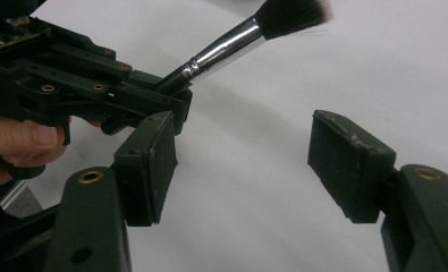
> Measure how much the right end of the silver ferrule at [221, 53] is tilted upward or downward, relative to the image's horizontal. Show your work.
Ends: right [258, 27]; left [185, 77]
Result: Up by 35°.
